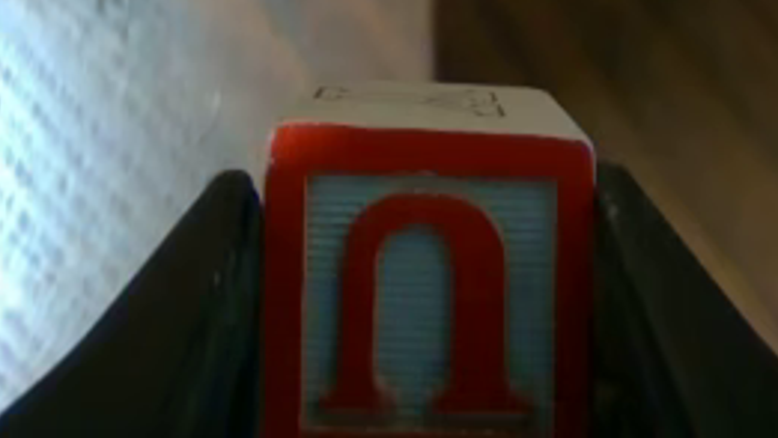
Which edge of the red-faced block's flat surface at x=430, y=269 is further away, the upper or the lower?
Lower
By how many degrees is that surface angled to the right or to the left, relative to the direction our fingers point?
Right by 5°
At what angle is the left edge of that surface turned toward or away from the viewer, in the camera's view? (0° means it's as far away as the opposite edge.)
Toward by 5°
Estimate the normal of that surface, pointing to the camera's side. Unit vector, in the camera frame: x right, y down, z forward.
(0.05, 0.15, -0.99)
